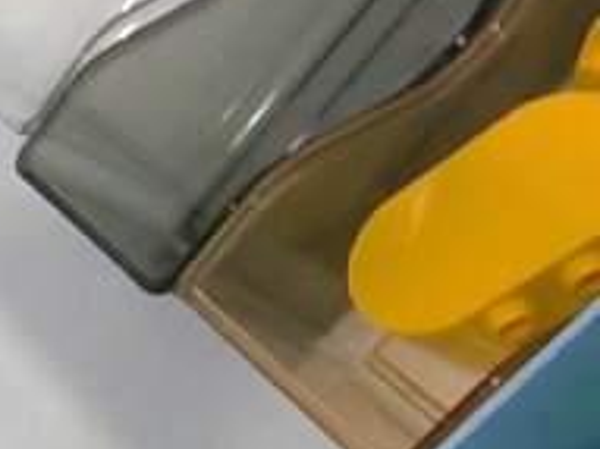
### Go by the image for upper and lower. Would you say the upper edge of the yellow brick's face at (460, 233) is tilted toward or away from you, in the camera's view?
Away

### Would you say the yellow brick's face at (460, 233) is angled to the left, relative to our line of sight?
Yes

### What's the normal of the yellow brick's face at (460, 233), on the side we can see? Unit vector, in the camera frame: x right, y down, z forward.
[-0.52, -0.33, -0.79]

